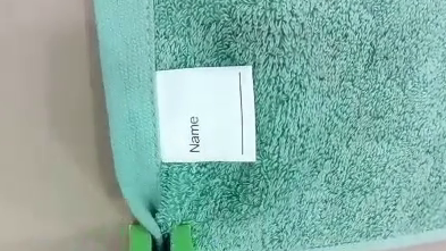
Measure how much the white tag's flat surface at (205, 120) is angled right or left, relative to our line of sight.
11° right
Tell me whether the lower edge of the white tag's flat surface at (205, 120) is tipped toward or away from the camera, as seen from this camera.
Away
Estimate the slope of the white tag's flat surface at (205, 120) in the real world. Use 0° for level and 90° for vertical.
2°
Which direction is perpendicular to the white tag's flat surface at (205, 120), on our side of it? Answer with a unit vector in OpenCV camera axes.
x=0.22, y=0.29, z=-0.93
